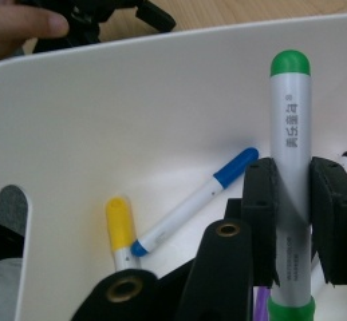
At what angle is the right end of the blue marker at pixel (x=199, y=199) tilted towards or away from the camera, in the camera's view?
3 deg towards the camera
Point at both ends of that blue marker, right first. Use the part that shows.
(x=256, y=149) and (x=134, y=254)
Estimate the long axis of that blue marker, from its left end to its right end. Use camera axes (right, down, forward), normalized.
[0.76, -0.65, -0.03]
